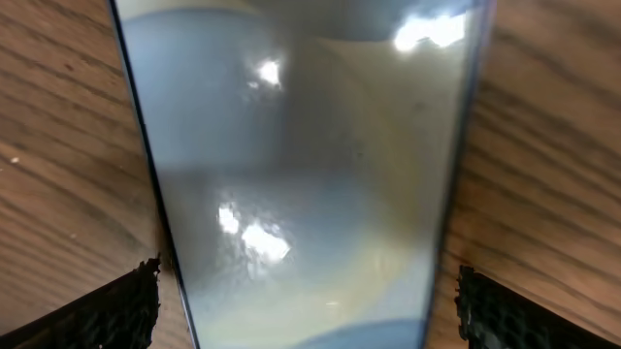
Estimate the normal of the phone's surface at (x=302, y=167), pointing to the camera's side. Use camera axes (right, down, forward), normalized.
x=-0.01, y=0.39, z=-0.92

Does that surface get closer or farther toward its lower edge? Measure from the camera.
Farther

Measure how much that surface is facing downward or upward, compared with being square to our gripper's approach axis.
Up by 3 deg

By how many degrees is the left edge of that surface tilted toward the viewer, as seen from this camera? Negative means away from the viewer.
-2

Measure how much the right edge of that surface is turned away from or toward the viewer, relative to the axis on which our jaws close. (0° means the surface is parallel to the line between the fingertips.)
0 deg

